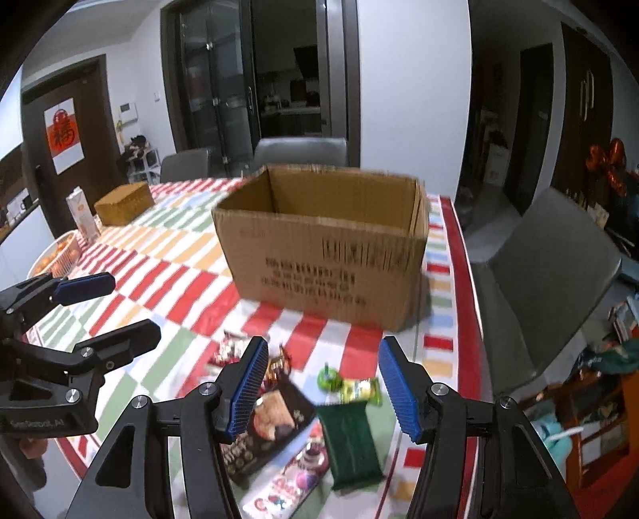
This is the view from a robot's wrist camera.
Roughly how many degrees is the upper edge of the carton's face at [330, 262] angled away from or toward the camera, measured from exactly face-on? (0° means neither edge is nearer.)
Toward by 42°

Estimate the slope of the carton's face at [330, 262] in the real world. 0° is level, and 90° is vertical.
88°

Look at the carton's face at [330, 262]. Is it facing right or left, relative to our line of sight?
Left

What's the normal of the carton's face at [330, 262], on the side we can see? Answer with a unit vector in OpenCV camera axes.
x=-0.32, y=0.63, z=-0.70

